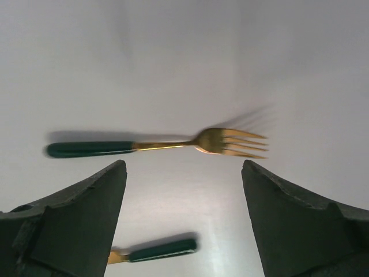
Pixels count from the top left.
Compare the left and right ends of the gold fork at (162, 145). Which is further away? Left.
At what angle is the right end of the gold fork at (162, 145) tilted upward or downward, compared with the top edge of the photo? Up by 3°.
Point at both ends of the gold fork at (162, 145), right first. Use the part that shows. (266, 139) and (46, 151)
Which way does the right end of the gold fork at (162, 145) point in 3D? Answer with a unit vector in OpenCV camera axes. x=0.99, y=-0.06, z=-0.10
